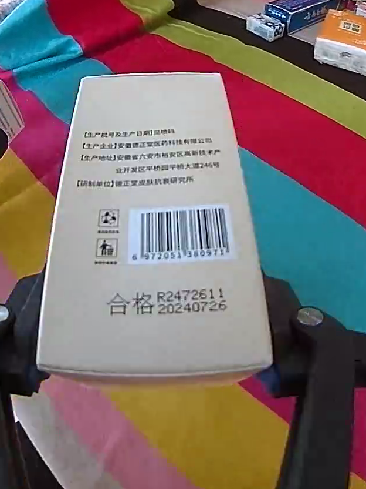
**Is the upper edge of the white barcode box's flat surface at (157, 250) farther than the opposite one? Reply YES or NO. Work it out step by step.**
Normal (right, down, forward): [0.04, -0.43, -0.90]
Result: YES

